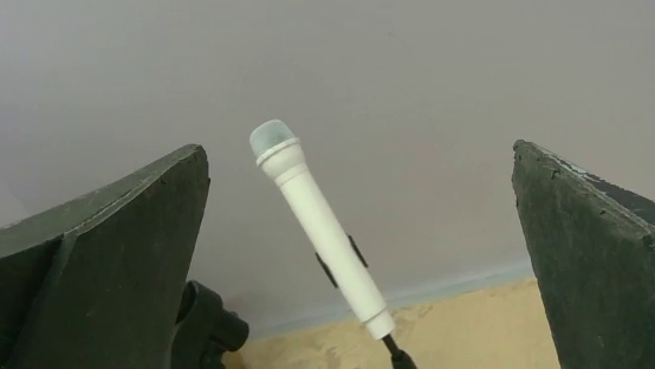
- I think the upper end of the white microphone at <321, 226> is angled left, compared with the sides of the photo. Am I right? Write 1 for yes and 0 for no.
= 1
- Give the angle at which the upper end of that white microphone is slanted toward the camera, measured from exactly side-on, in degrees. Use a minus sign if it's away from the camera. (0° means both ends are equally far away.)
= 0
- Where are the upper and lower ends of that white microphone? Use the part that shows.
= <262, 124> and <386, 336>
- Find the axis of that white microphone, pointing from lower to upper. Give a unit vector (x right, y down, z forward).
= x=-0.52, y=-0.85, z=0.06
